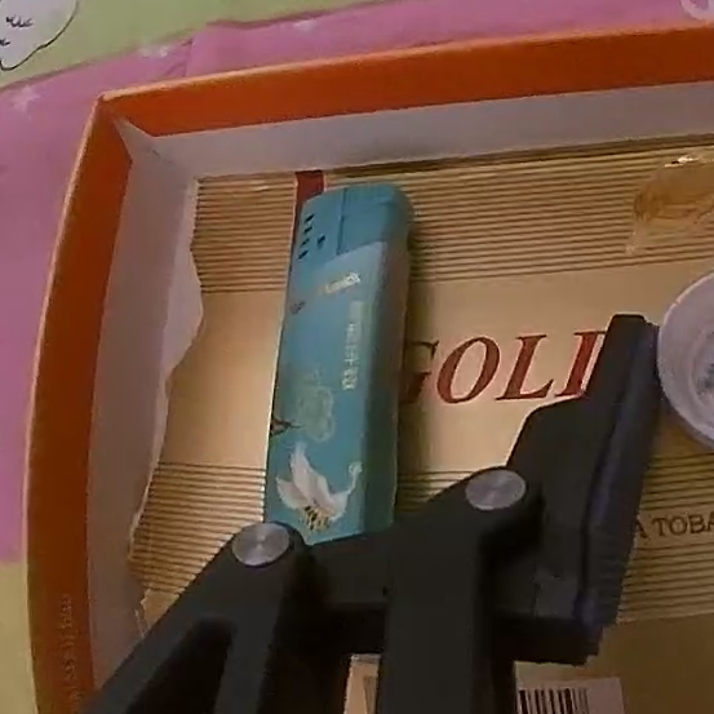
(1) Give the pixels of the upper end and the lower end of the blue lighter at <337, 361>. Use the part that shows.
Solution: <360, 177> and <330, 545>
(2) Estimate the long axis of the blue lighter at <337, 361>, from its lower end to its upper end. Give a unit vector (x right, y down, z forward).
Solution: [0.10, -0.94, 0.32]
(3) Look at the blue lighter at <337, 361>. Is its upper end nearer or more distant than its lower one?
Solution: more distant
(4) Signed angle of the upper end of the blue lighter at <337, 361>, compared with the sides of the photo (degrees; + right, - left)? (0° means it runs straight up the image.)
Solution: 5
